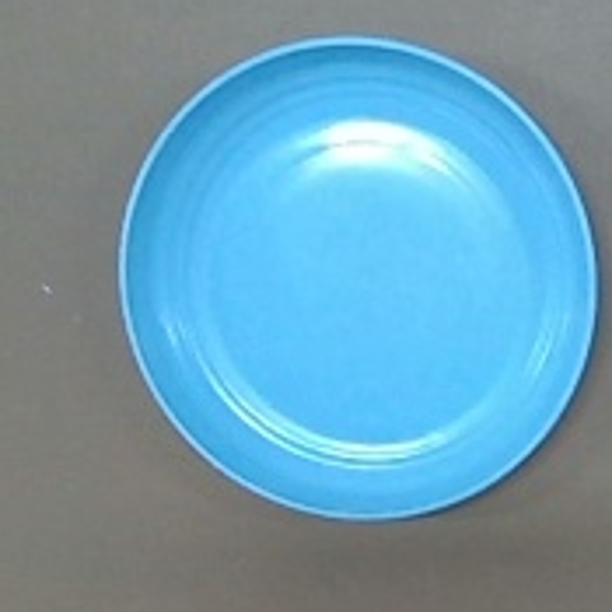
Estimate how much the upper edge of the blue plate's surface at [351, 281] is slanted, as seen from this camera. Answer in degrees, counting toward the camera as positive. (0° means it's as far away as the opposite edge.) 3
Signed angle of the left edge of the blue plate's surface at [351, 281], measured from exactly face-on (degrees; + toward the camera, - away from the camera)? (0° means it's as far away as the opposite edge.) -10
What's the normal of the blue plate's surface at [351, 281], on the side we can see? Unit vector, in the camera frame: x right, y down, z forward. x=-0.20, y=0.07, z=-0.98
